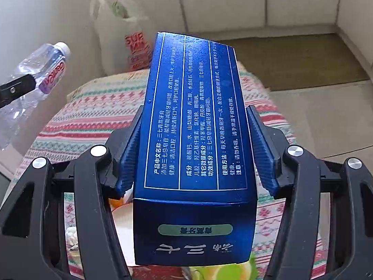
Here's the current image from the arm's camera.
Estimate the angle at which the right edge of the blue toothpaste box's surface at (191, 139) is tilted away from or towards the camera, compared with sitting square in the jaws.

Away from the camera by 9°

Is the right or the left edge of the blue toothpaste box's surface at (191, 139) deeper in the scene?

The right edge

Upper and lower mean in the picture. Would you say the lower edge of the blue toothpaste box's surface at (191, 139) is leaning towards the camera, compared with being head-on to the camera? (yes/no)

Yes

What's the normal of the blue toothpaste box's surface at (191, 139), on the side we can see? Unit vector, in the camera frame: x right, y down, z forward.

[0.12, -0.43, -0.90]

